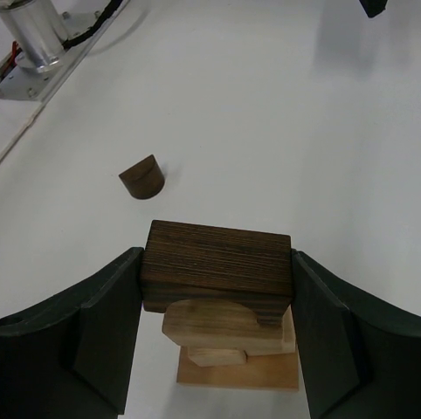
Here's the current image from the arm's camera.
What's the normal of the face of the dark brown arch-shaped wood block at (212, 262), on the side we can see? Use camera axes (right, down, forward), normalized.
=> (0.03, -0.57, -0.82)
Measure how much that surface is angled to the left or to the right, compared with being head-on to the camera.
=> right by 2°
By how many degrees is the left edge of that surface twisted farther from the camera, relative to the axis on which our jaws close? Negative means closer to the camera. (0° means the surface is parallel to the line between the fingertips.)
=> -3
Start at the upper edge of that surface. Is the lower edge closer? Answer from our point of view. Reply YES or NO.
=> YES
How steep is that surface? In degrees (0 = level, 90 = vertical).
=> 13°
